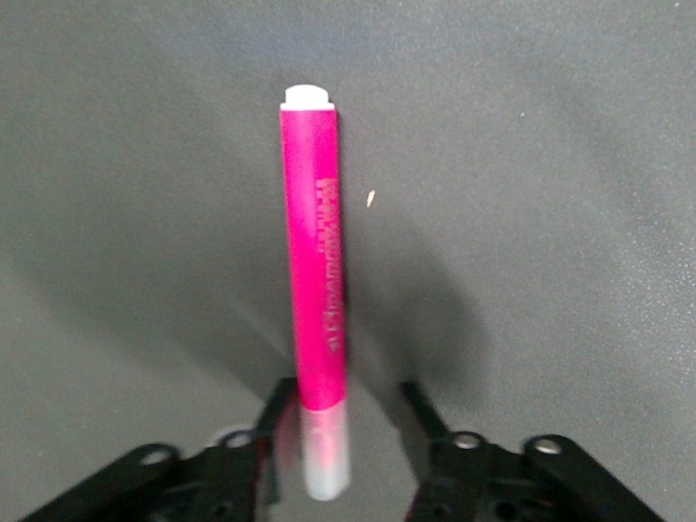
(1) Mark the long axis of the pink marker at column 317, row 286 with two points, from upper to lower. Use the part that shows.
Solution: column 309, row 85 and column 328, row 499
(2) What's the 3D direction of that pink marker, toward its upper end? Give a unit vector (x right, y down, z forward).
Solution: (-0.02, -0.95, -0.31)
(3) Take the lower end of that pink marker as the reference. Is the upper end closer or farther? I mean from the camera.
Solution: closer
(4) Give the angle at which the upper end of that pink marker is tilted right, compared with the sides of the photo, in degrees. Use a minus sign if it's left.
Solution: -3
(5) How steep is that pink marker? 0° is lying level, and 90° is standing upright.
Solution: 1°
